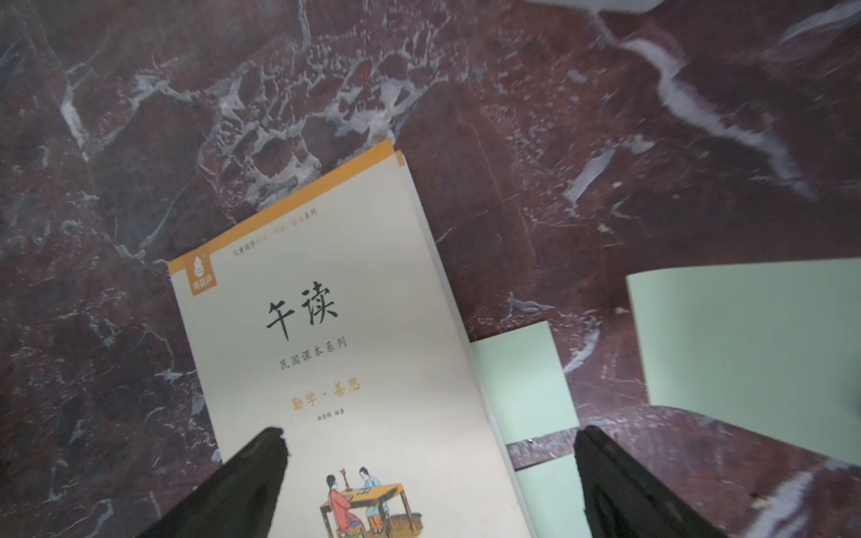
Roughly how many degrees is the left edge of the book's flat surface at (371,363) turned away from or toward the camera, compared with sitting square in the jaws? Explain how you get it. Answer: Normal (right, down, forward): x=-0.13, y=-0.02, z=-0.99
Line between the fingertips: x=1.00, y=0.00, z=0.00
Result: Away by 8°
